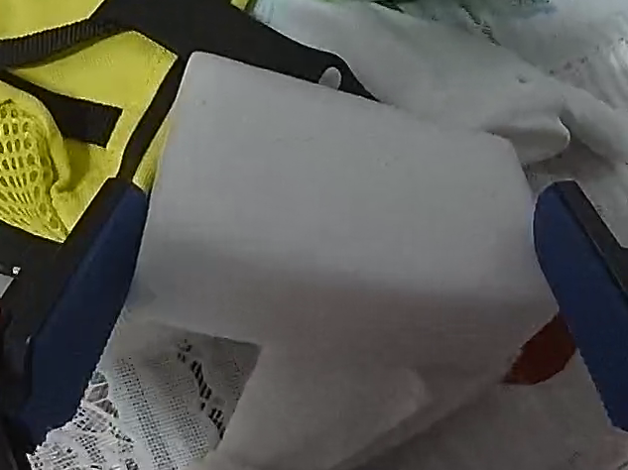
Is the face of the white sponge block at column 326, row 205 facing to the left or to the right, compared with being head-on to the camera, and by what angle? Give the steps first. Normal (right, down, forward): (0.15, -0.39, -0.91)
Result: 11 degrees right
